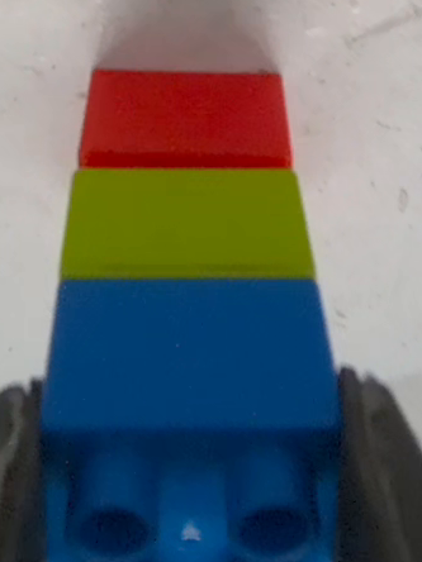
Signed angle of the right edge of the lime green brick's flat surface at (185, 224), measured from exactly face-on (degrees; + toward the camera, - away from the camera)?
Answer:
0
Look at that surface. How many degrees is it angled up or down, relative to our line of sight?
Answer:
up by 48 deg
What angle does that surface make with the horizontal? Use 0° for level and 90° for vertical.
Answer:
88 deg
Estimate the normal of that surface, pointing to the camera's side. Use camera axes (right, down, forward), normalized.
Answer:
(0.02, -0.70, -0.71)
